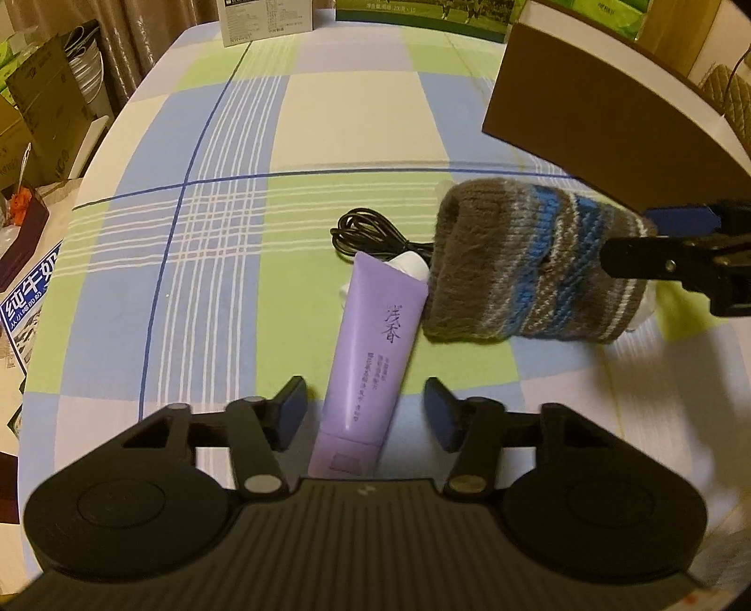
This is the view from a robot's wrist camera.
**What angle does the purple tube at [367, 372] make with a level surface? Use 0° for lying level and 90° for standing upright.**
5 degrees

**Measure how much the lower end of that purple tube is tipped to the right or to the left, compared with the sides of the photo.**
14 degrees to the left

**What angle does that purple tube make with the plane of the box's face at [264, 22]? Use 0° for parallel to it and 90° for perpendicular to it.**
58 degrees

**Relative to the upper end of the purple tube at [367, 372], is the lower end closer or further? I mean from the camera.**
Closer

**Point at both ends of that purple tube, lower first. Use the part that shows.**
[339, 483] and [393, 259]

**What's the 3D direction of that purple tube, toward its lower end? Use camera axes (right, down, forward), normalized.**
[-0.22, 0.91, -0.35]

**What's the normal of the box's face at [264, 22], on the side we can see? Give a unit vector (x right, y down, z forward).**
[0.33, 0.86, -0.39]

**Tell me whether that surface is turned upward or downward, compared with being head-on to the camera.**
Downward

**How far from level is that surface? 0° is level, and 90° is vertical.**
89 degrees

